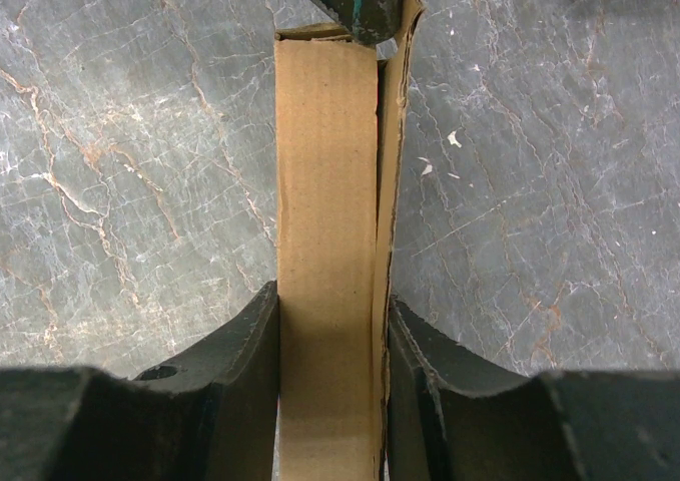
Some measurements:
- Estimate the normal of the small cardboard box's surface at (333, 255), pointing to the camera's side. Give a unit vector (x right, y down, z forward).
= x=0.03, y=0.09, z=-1.00
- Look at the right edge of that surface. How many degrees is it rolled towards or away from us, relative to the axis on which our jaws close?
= 1 degree away
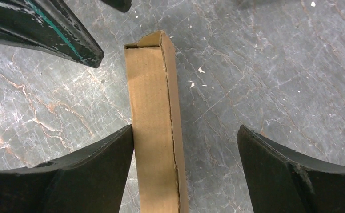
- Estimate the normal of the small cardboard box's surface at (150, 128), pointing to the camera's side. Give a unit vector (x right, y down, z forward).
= x=-0.09, y=0.03, z=-1.00
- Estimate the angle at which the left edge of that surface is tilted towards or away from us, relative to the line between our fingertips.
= 1 degree away
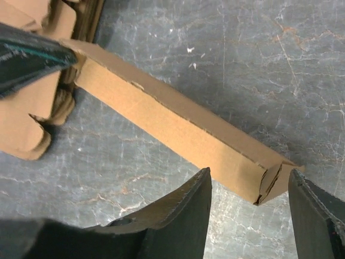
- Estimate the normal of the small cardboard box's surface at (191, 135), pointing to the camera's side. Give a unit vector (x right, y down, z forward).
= x=-0.66, y=0.11, z=-0.74
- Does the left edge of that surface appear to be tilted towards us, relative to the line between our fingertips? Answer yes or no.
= No
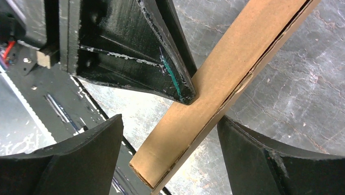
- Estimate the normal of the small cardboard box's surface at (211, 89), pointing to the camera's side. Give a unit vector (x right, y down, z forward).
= x=-0.37, y=-0.04, z=-0.93
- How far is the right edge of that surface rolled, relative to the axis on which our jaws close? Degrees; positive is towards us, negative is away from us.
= 22
